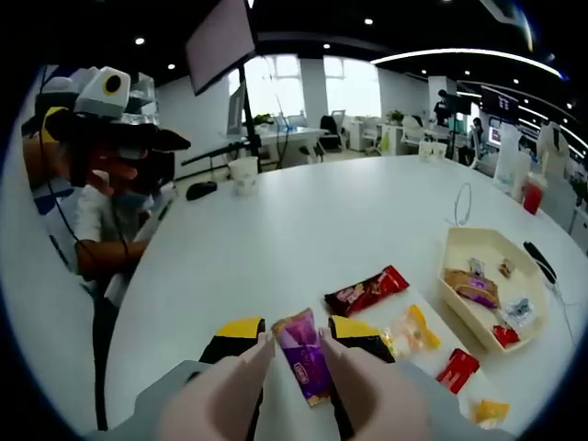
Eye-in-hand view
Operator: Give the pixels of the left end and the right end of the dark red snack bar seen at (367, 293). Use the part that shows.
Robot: (329, 309) and (404, 274)
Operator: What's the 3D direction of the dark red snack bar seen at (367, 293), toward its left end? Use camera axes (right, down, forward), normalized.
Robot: [-0.94, 0.23, -0.25]
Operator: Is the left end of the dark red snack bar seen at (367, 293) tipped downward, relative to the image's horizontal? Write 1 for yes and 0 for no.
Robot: 1
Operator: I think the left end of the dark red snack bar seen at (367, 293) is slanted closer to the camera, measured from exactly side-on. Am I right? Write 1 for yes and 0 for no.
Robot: 1
